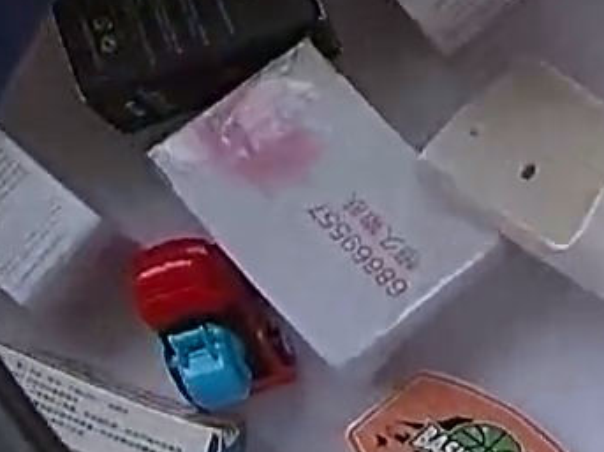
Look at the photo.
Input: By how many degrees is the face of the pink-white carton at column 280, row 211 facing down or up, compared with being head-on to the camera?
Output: Up by 11 degrees.
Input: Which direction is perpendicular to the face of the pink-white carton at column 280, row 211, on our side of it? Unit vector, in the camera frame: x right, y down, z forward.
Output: (-0.19, -0.18, -0.97)
